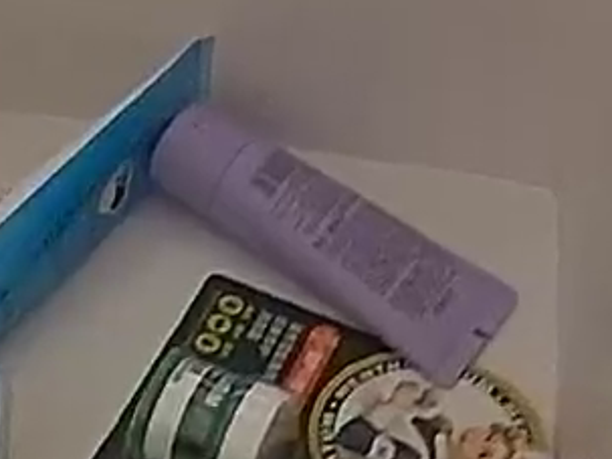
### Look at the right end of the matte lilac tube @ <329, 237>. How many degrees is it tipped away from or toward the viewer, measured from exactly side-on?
Toward the viewer by 6°.

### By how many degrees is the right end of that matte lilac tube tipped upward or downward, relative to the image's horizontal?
Downward by 33°.

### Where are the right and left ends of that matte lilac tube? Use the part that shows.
<492, 348> and <164, 131>

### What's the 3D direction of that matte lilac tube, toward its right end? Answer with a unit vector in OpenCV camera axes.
x=0.83, y=0.54, z=-0.12

